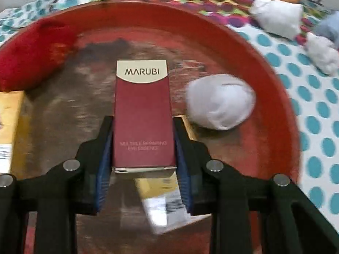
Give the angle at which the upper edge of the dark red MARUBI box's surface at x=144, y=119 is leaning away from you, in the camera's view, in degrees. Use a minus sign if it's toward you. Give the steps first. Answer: Normal (right, down, forward): x=0.11, y=-0.34, z=-0.93
Result: 22
